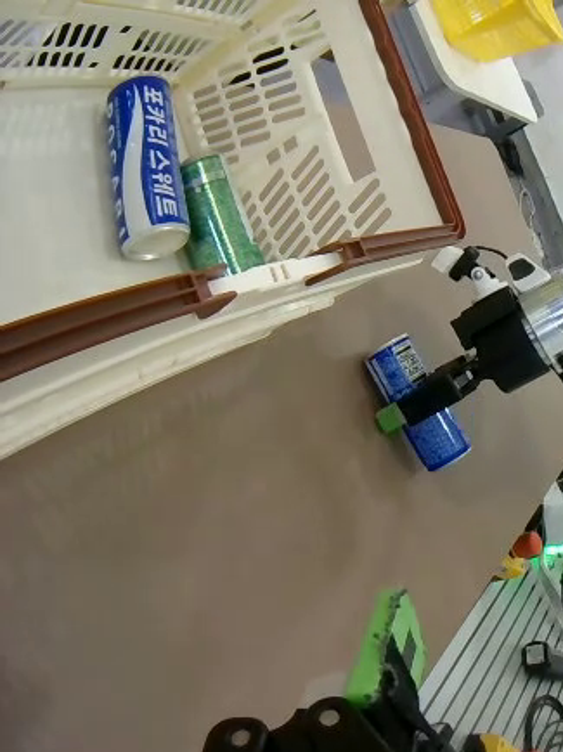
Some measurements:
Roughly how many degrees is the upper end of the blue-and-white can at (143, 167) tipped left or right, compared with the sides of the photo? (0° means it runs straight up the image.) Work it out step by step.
Ends: upper (136, 76); lower (156, 258)
Result: 6° left
